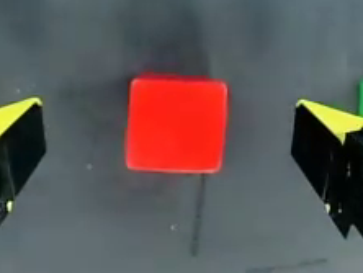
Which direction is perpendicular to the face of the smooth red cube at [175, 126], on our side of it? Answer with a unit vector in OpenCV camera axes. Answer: x=0.08, y=0.26, z=-0.96
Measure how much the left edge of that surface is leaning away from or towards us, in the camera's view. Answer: 4° towards us
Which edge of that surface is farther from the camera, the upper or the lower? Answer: the lower edge
